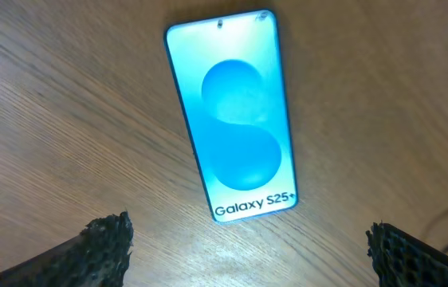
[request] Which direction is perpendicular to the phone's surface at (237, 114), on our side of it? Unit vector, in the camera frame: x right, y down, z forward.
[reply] x=0.01, y=0.34, z=-0.94
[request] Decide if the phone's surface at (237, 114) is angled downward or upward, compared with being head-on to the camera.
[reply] Down.
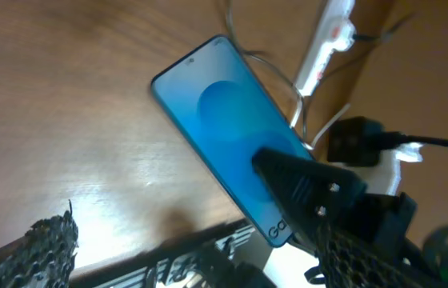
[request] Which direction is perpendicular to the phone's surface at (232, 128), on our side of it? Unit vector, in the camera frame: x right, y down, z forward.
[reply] x=0.36, y=0.00, z=-0.93
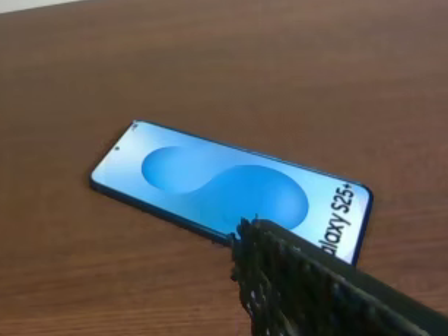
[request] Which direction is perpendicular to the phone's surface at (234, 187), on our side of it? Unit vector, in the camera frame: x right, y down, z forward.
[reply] x=0.02, y=-0.71, z=-0.70
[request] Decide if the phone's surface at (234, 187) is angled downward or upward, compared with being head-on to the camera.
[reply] Up.
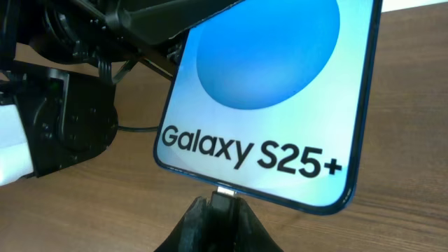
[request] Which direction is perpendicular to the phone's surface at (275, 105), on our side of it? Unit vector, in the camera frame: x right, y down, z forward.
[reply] x=-0.48, y=-0.26, z=-0.84
